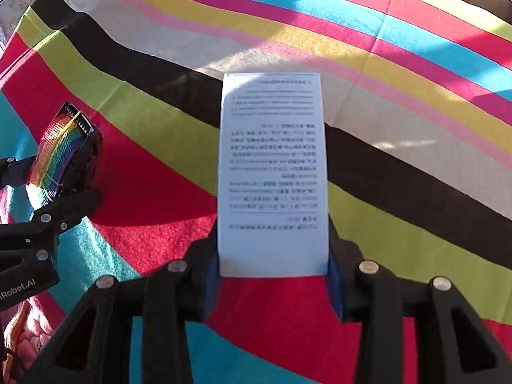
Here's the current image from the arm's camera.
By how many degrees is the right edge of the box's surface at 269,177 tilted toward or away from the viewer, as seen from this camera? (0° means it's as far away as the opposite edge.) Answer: 1° toward
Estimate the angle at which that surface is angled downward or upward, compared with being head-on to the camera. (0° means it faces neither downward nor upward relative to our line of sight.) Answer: 8° up
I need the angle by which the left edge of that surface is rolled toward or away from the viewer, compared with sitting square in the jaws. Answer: 1° away
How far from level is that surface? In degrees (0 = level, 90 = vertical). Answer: 21°
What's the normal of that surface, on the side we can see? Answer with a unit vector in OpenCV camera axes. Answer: (-0.08, -0.08, -0.99)
